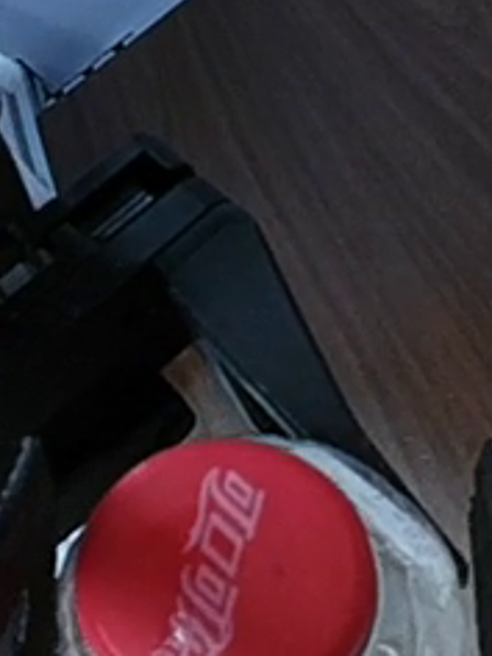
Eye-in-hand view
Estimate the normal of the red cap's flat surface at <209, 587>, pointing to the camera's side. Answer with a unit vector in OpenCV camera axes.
(-0.11, -0.41, -0.91)
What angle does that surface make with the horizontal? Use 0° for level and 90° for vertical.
24 degrees.
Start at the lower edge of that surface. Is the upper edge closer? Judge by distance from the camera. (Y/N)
N
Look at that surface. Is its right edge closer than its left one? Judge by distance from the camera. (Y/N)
Y
